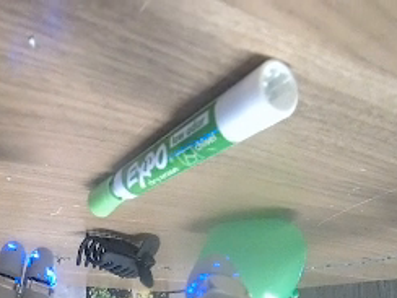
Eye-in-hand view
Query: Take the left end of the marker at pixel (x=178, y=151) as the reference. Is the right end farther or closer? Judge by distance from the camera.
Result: Closer.
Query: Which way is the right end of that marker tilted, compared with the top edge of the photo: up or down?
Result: Up.
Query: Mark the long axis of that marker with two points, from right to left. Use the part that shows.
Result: (x=295, y=79) and (x=89, y=206)
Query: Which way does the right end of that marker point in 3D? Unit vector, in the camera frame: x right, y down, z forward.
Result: (0.68, -0.33, -0.65)
